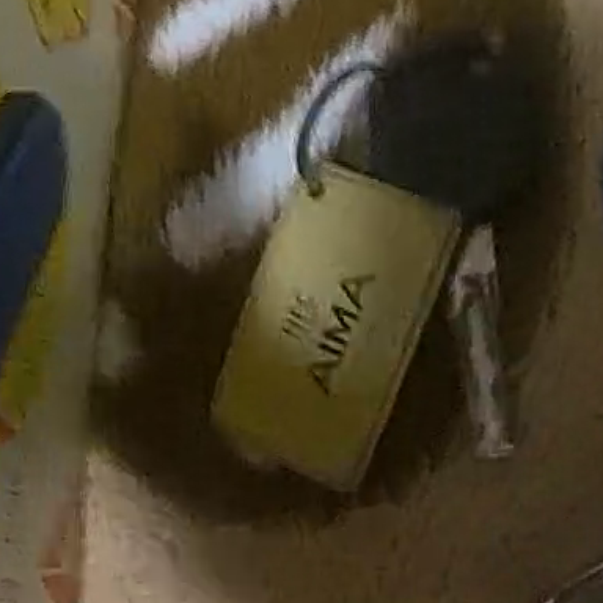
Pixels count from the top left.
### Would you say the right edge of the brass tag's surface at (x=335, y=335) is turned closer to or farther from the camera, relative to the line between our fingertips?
Closer.

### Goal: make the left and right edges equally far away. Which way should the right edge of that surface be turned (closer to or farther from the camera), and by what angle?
Turn it farther from the camera by 22°.

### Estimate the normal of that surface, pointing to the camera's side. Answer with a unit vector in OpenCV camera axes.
x=-0.40, y=-0.04, z=-0.91

